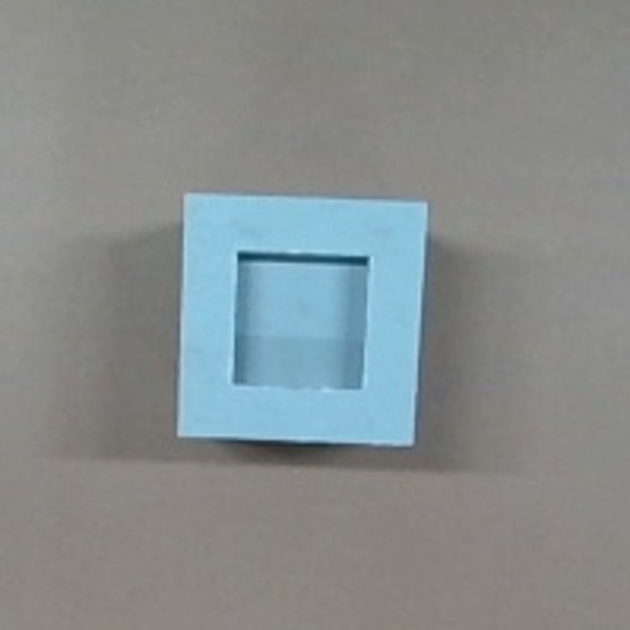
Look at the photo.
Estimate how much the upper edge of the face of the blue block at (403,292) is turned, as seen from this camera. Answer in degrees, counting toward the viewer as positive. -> -2
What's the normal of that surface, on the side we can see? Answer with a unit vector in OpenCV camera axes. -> x=0.03, y=-0.01, z=-1.00
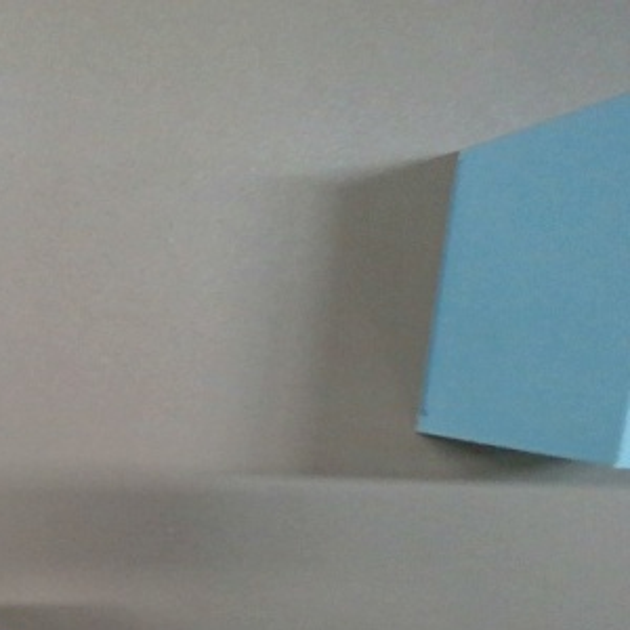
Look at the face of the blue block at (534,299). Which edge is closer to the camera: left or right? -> right
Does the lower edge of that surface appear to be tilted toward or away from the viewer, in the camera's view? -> toward
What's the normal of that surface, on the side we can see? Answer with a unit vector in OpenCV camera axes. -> x=-0.90, y=-0.09, z=-0.42
